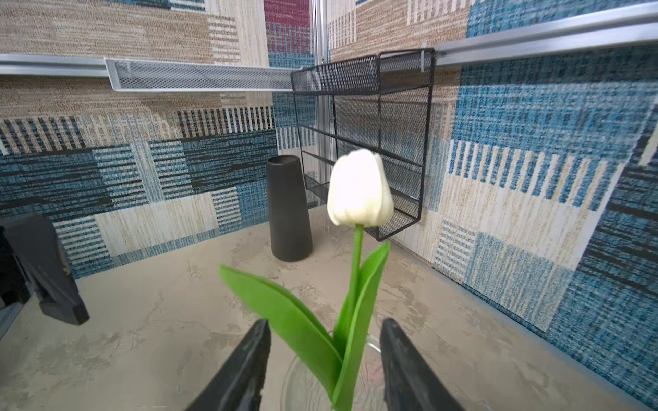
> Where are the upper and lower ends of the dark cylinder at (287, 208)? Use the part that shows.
(283, 155) and (291, 261)
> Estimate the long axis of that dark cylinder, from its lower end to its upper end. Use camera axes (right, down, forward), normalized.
(-0.02, -0.93, -0.36)
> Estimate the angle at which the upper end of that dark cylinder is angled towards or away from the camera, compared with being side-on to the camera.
22° towards
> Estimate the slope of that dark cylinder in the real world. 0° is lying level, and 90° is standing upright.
87°
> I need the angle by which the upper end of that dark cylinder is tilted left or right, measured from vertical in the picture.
5° left
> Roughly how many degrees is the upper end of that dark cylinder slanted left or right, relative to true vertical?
1° right
